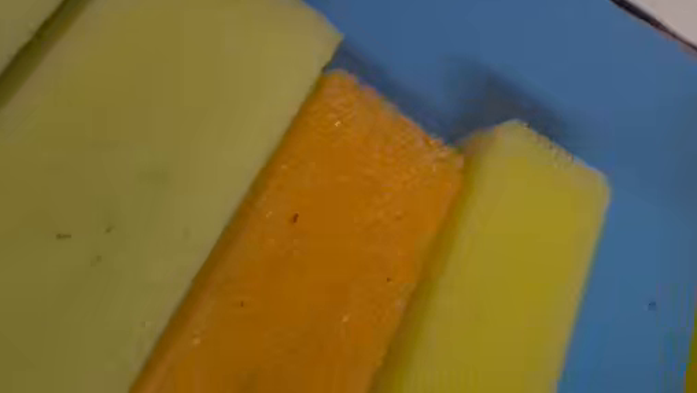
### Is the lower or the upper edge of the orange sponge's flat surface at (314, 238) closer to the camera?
The lower edge

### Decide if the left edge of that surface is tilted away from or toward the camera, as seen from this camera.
Toward

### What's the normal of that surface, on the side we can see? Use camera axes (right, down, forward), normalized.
(0.69, -0.13, -0.72)

